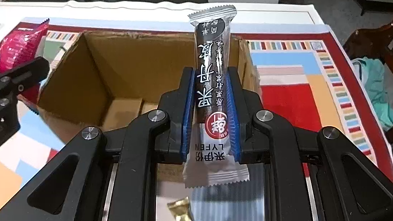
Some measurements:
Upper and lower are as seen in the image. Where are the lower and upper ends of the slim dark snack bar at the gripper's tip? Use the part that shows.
(211, 187) and (213, 5)
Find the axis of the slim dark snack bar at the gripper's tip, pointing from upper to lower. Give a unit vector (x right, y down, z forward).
x=-0.04, y=0.98, z=-0.20
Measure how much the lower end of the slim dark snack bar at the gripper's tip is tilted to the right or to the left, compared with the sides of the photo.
1° to the left
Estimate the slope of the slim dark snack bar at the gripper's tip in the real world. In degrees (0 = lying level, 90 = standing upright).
21°
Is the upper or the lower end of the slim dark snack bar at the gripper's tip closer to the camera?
The lower end
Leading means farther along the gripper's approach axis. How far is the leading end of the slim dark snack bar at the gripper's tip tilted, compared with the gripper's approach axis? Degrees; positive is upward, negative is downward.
38
